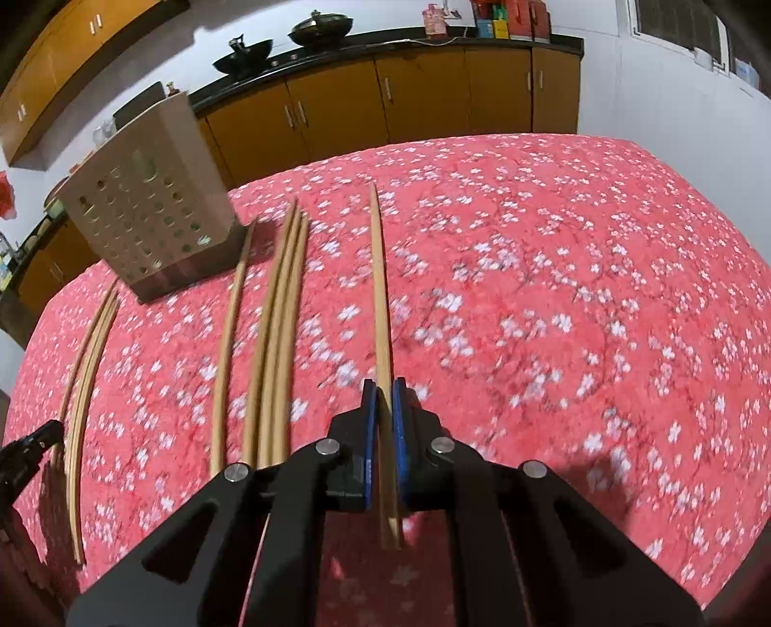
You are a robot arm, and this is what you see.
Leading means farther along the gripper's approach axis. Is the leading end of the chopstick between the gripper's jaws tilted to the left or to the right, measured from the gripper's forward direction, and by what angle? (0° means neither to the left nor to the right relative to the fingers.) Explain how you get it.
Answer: Ends: upper (376, 181); lower (391, 549)
Axis, lower to upper (right, down, forward): x=-0.04, y=-0.77, z=0.64
Fingers: x=0.00, y=-0.26, z=0.97
Result: 3 deg left
